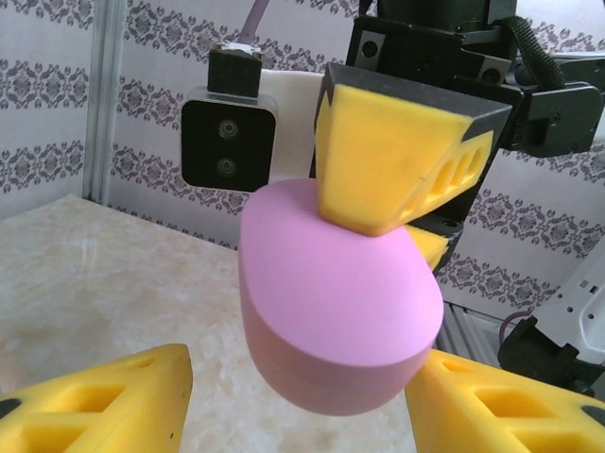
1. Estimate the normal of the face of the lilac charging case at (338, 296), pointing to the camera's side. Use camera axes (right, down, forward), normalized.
[0.15, -0.68, -0.72]
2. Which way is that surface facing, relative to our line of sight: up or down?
Up
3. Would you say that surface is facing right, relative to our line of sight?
Yes
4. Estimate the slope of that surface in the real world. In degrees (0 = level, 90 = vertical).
26°
